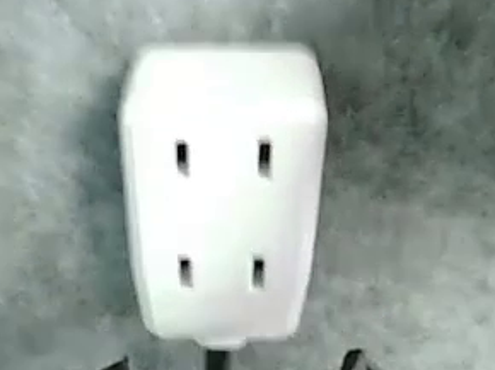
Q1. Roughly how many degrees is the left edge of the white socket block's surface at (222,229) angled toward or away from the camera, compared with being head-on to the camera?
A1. 5 degrees toward

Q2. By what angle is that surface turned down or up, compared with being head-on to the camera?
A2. 38 degrees down

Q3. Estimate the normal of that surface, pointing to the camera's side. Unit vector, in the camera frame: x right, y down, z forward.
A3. (0.10, 0.56, -0.82)

